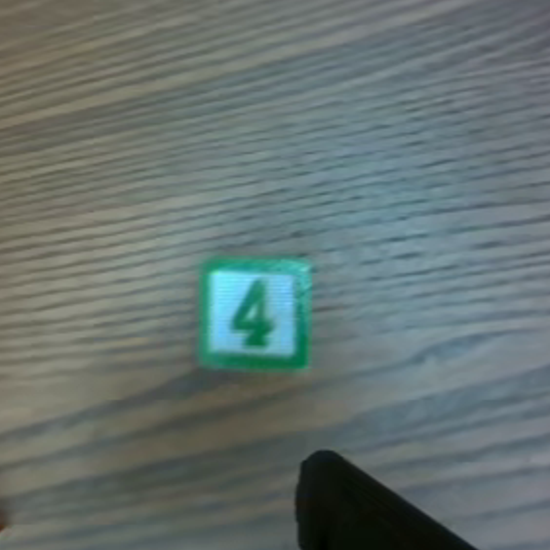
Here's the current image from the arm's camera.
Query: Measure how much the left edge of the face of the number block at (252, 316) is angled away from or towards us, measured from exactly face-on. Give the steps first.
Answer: Normal (right, down, forward): [-0.01, -0.07, -1.00]
Result: Away by 2°.
